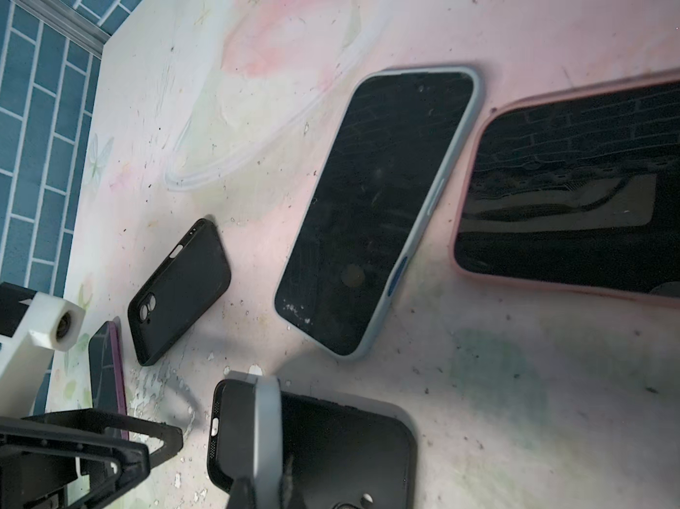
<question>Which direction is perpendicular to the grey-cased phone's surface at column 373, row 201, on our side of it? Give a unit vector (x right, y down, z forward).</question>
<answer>(-0.50, -0.23, -0.83)</answer>
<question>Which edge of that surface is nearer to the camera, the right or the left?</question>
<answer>right</answer>
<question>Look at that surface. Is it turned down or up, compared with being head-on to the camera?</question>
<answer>up</answer>
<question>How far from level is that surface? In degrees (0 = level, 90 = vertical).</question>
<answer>1°</answer>
